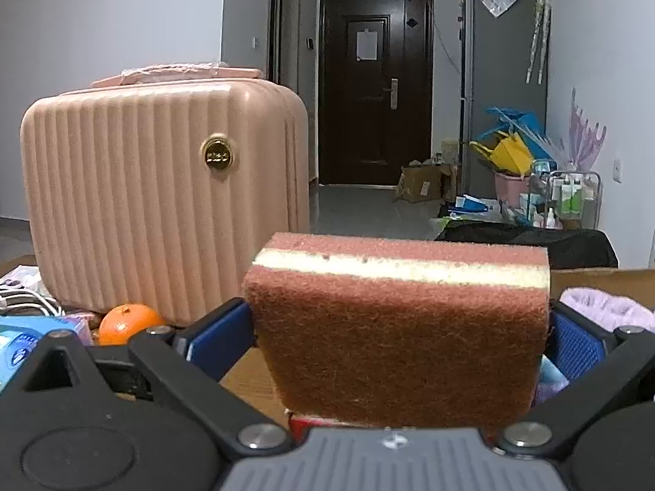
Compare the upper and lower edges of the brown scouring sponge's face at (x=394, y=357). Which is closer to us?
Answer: upper
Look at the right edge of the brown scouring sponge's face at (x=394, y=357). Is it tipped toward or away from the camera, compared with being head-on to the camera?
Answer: toward
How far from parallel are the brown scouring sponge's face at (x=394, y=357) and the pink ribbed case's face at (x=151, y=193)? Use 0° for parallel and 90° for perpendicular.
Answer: 14°
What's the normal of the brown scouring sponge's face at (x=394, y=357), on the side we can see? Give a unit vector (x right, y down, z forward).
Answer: x=-0.32, y=0.47, z=-0.82
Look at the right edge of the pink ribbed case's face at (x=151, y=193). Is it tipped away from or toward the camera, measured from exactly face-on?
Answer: toward
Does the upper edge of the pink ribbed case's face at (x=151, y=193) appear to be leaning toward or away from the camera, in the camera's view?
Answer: toward
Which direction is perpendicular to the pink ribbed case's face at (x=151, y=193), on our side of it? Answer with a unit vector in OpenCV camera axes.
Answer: x=-0.17, y=0.32, z=-0.93
